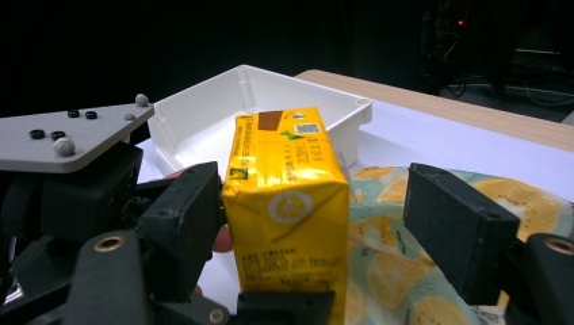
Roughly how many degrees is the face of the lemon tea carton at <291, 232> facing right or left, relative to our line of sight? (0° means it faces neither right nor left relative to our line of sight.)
3 deg right
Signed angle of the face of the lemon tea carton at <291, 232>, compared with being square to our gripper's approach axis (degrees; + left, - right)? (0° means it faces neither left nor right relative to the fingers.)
-2
